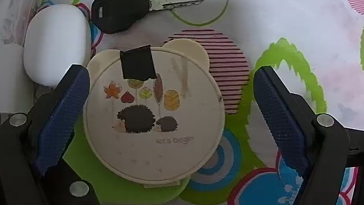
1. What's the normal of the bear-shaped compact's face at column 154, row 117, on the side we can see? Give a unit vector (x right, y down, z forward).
x=-0.04, y=-0.14, z=-0.99
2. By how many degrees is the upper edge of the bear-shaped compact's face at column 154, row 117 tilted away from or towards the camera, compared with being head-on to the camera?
away from the camera by 5 deg
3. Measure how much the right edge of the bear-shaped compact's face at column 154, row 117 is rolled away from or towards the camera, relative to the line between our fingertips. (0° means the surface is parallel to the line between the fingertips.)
towards the camera by 5 deg
